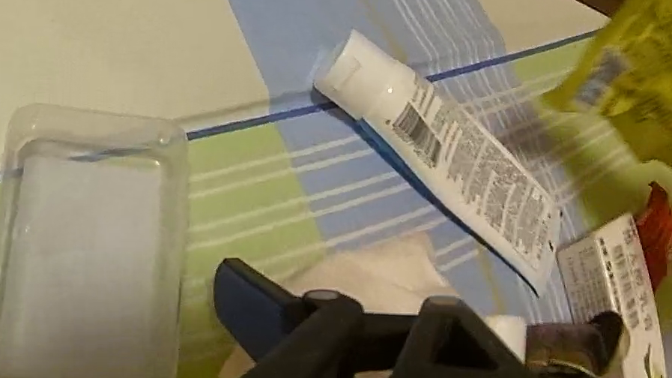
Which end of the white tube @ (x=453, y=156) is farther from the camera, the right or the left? right
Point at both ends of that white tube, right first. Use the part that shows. (x=559, y=271) and (x=335, y=51)
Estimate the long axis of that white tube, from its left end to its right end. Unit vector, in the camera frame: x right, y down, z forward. x=0.74, y=0.59, z=0.33
